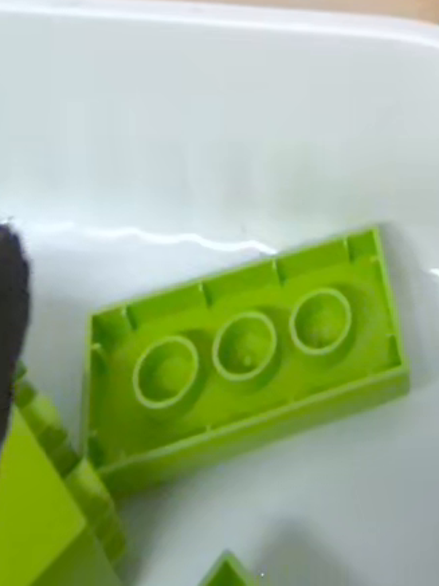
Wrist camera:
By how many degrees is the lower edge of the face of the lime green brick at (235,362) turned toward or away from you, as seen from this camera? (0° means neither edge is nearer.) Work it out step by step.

Normal (right, down, forward): x=-0.19, y=-0.48, z=-0.85
Result: 26 degrees toward

